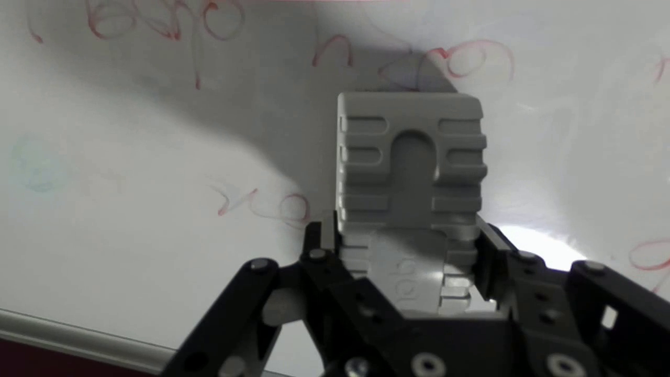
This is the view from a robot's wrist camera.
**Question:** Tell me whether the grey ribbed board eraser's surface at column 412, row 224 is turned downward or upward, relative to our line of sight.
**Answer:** Downward

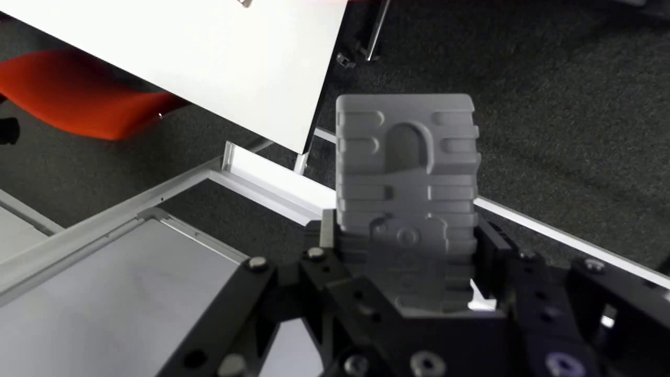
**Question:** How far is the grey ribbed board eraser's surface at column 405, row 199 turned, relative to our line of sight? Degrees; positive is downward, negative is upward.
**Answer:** 4

